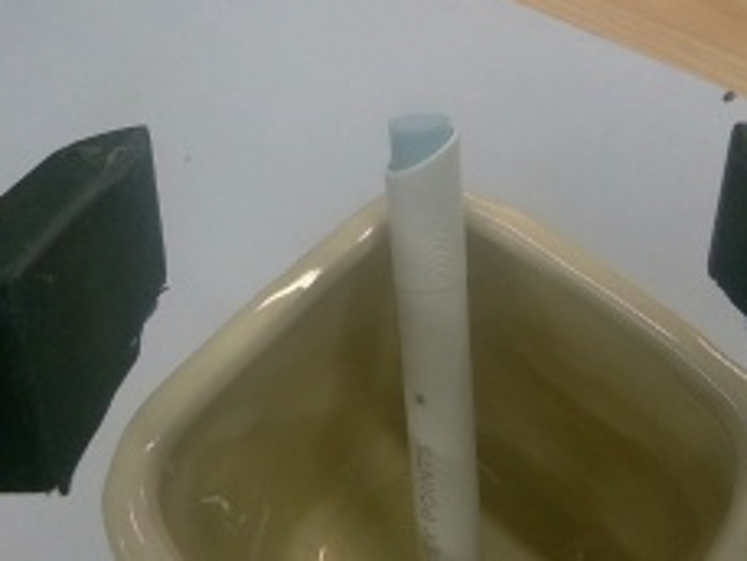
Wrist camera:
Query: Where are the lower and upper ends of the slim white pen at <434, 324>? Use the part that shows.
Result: <450, 560> and <420, 114>
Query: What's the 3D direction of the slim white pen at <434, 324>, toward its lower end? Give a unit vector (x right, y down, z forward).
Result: x=0.09, y=0.90, z=0.42
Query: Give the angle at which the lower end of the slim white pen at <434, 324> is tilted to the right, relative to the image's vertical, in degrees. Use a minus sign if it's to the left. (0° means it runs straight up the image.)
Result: 4
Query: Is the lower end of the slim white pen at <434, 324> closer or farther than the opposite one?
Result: Farther
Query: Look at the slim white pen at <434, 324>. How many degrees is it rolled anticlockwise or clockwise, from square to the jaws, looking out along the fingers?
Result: 5° anticlockwise
